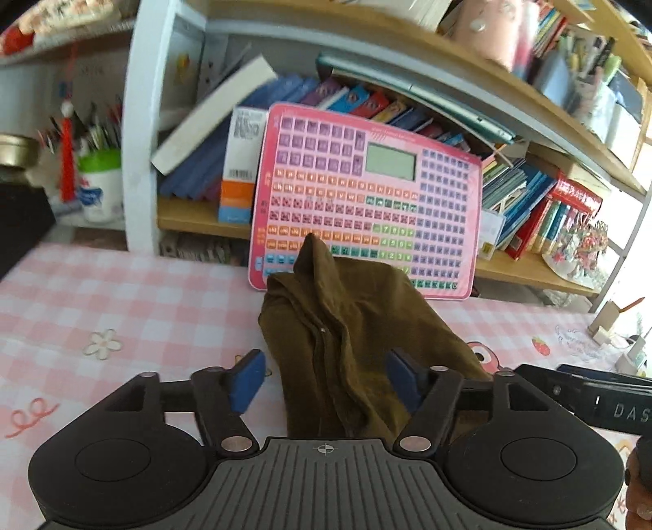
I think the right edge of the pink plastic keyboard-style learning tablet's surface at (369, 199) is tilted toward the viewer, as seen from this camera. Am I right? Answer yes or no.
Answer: no
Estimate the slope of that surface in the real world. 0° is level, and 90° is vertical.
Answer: 63 deg
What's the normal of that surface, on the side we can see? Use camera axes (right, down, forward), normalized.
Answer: [0.28, 0.11, -0.95]
